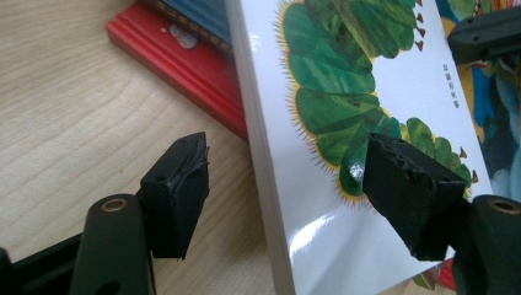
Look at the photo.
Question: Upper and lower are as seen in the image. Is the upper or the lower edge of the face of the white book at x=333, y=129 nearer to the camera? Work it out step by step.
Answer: Normal (right, down, forward): x=0.40, y=-0.19, z=-0.90
Result: lower

